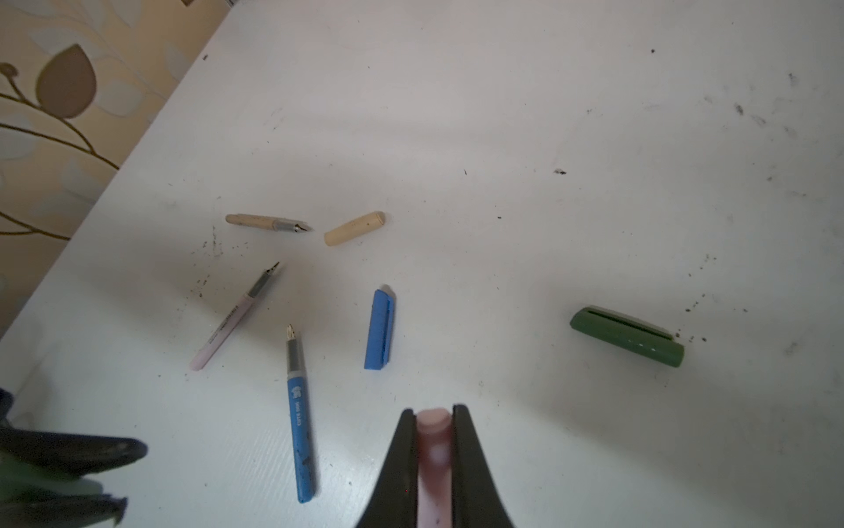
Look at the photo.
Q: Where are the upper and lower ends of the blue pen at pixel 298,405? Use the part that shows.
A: 291,324 and 306,502
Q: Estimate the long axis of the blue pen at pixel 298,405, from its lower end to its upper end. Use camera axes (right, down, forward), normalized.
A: (-0.29, -0.83, 0.47)
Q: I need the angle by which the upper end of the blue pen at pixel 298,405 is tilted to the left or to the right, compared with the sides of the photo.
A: To the left by 5°.
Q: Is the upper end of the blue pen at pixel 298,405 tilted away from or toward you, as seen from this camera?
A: Away from me.
